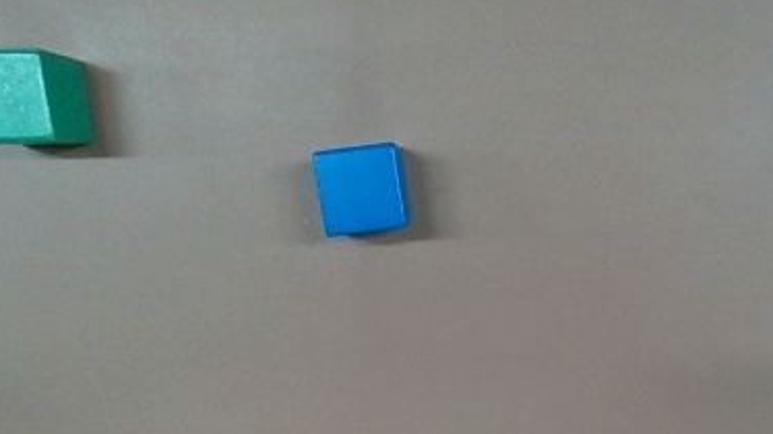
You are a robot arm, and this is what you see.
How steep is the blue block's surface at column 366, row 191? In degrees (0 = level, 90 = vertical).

1°.

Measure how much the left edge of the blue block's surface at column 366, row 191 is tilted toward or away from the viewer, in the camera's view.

Away from the viewer by 10°.

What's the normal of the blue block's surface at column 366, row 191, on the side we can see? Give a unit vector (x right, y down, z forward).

(-0.16, 0.03, -0.99)

